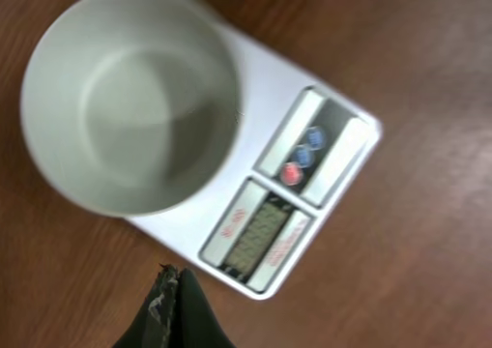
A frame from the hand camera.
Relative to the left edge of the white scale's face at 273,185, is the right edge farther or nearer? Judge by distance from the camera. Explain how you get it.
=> Normal (right, down, forward): [0.17, 0.07, -0.98]
Result: Farther
